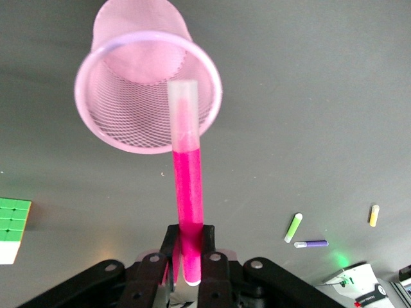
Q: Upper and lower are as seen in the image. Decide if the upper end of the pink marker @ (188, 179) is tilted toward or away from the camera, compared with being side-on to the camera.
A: Toward
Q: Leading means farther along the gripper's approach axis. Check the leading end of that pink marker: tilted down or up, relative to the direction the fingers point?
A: Down
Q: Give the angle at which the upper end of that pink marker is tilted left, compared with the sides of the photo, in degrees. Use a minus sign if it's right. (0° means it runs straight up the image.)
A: 3
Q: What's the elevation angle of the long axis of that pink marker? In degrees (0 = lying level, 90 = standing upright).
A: 26°
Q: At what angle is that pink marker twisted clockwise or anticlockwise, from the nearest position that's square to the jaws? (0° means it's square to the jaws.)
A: 0°
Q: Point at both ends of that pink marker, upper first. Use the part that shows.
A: (183, 80) and (193, 285)
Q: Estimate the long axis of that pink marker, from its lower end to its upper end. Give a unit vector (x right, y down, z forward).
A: [-0.02, -0.94, -0.33]
